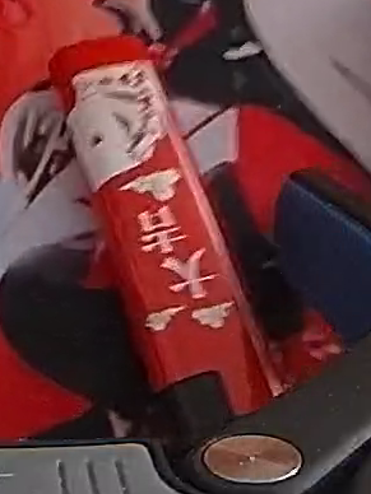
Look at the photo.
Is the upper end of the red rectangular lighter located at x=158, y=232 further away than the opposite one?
yes
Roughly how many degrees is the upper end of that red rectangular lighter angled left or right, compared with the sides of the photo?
left by 20 degrees
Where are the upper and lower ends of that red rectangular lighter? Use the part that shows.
x=87, y=38 and x=226, y=426
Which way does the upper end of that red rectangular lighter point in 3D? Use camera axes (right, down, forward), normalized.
[-0.32, -0.85, 0.41]
